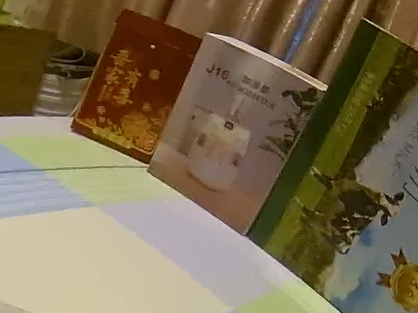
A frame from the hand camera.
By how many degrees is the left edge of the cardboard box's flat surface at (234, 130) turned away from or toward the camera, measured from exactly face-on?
away from the camera by 21°

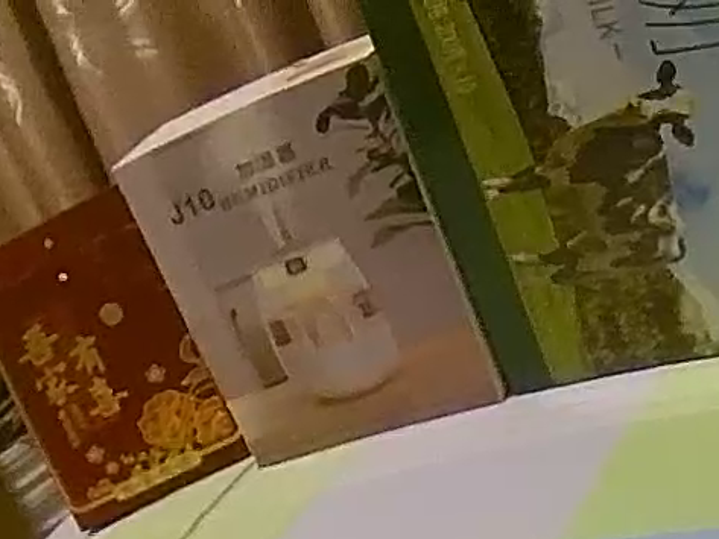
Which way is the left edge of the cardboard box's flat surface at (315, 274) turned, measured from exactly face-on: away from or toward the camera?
away from the camera

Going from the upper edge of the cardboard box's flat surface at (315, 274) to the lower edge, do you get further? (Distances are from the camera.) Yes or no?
yes

